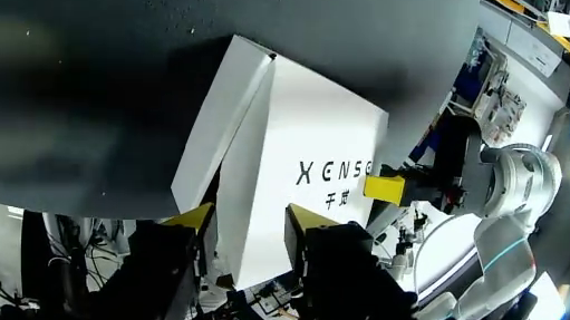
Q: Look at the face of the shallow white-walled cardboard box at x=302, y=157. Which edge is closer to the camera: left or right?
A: Left.
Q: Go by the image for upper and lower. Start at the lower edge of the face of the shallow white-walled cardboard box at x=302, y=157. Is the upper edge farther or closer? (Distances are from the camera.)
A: Closer.
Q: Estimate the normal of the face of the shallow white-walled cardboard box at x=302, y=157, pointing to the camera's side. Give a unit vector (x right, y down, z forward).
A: x=0.72, y=0.25, z=-0.65
